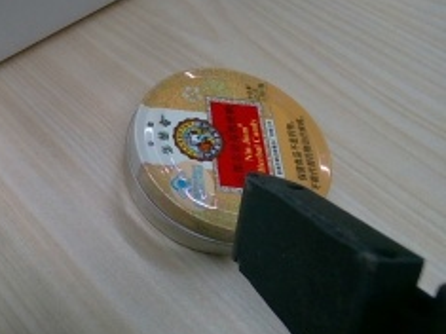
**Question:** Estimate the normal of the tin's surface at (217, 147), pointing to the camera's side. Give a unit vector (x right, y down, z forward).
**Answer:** (0.37, -0.48, -0.79)

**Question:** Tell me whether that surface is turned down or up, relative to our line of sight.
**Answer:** Up

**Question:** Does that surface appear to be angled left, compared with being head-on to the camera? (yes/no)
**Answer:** No

